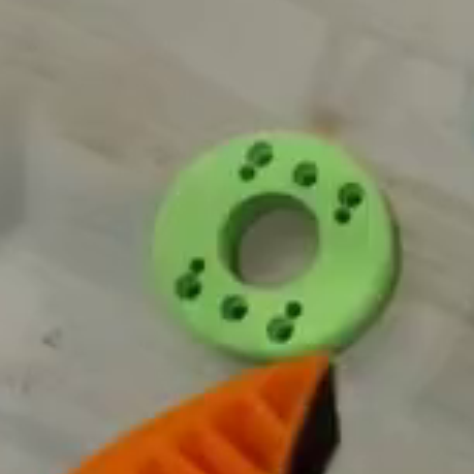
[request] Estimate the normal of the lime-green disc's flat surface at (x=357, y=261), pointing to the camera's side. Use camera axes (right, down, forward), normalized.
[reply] x=-0.28, y=-0.28, z=-0.92
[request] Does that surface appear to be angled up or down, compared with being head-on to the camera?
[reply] Up
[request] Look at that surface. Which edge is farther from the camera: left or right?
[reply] Left
